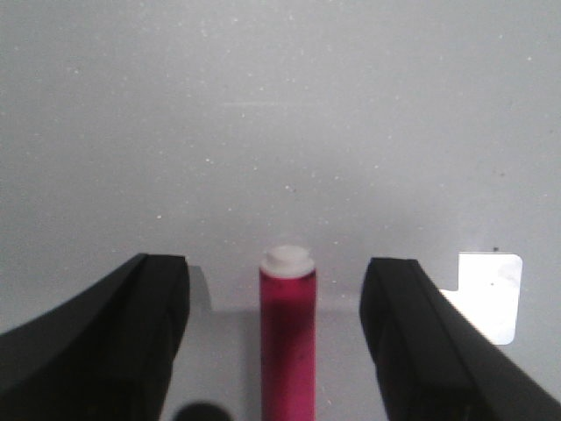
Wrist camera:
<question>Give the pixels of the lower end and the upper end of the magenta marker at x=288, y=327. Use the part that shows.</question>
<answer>x=290, y=420 and x=287, y=245</answer>
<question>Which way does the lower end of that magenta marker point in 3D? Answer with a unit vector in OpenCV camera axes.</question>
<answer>[0.02, 0.99, 0.13]</answer>
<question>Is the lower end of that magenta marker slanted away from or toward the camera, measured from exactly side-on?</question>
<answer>Away.</answer>
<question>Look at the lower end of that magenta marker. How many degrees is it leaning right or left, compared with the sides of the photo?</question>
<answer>1 degree right.</answer>
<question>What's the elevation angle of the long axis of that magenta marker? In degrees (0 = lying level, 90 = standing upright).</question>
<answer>3 degrees.</answer>
